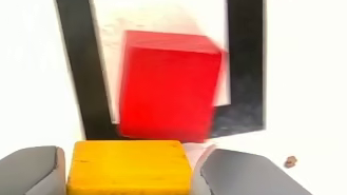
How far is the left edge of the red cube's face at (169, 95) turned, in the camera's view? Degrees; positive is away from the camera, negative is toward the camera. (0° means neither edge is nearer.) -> -7
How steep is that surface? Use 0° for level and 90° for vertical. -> 1 deg
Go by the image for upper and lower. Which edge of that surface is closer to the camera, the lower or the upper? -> the upper edge
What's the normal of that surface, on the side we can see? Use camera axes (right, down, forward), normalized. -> [0.13, 0.29, -0.95]
